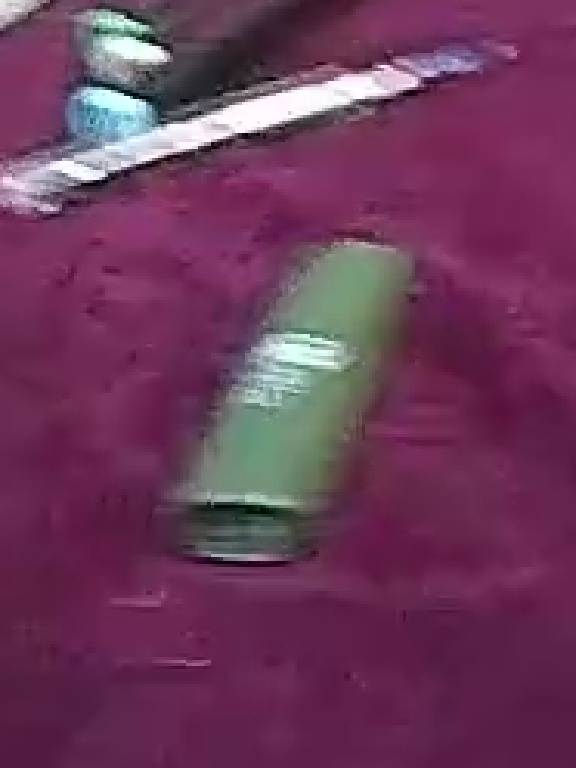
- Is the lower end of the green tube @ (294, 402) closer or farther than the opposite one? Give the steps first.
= Ends: lower (218, 568); upper (375, 239)
Axis, upper to lower (right, down, forward): x=-0.26, y=0.56, z=-0.79
Result: closer
